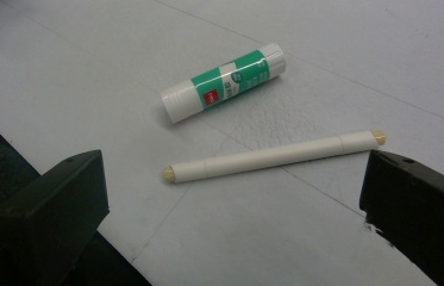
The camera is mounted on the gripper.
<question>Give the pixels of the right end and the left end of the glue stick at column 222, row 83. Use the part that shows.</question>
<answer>column 284, row 54 and column 165, row 110</answer>
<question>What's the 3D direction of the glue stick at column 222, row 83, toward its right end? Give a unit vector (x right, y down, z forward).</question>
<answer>x=0.89, y=-0.44, z=0.11</answer>
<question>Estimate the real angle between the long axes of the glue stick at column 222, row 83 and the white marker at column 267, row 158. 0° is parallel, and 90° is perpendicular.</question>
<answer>18 deg</answer>
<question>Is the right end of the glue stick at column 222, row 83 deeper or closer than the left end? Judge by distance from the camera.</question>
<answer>deeper</answer>
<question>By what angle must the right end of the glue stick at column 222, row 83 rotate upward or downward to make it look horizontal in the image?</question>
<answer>turn it 25 deg downward</answer>
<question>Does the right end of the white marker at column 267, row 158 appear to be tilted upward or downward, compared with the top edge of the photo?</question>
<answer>upward</answer>
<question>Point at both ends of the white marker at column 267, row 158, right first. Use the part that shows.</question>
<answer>column 386, row 138 and column 165, row 175</answer>
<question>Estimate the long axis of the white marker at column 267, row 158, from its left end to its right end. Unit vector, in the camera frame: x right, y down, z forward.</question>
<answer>x=0.98, y=-0.17, z=-0.02</answer>
